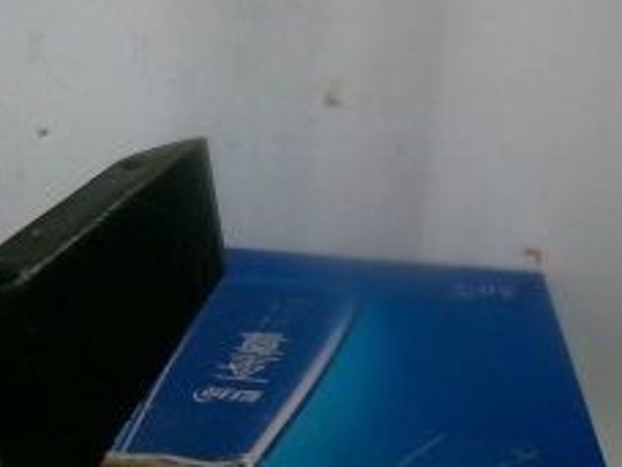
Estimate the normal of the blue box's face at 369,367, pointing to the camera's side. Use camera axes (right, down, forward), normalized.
[0.02, -0.94, -0.35]

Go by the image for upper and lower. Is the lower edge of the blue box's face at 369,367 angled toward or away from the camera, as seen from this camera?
toward

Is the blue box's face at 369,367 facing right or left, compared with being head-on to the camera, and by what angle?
right by 4°

